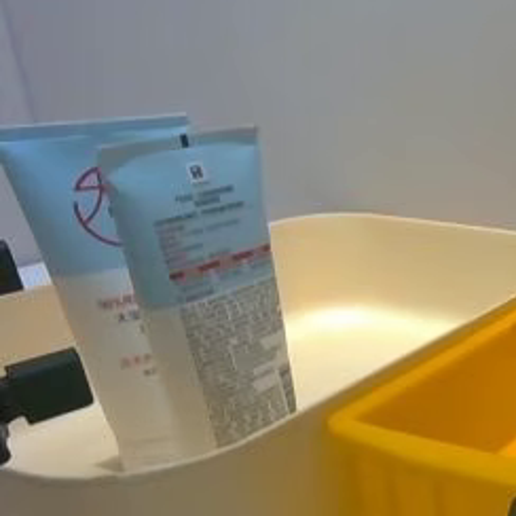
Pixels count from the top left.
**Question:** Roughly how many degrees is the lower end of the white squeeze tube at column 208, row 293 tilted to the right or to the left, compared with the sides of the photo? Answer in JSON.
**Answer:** {"direction": "right", "degrees": 12}

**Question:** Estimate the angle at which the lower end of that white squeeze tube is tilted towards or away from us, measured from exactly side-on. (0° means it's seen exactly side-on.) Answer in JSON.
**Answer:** {"direction": "away", "degrees": 8}

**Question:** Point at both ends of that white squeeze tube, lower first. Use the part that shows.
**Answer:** column 241, row 445 and column 173, row 133

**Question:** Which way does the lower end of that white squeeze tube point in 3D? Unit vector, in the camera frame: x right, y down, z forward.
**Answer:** [0.15, 0.98, 0.10]

